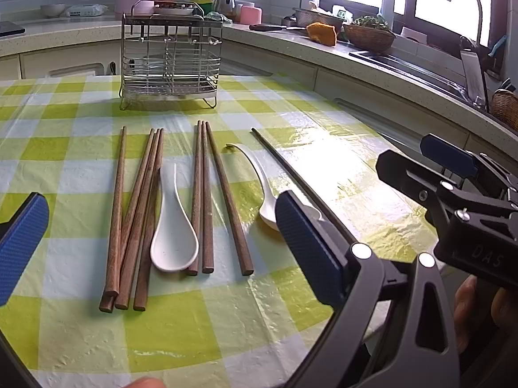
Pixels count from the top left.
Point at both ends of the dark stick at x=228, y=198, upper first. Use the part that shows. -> x=206, y=122 and x=248, y=275
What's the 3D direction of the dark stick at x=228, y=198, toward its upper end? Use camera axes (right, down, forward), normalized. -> x=-0.28, y=-0.65, z=0.70
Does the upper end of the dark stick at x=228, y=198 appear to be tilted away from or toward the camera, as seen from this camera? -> away from the camera
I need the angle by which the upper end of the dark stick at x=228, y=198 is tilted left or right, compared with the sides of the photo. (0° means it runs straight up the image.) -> left by 16°
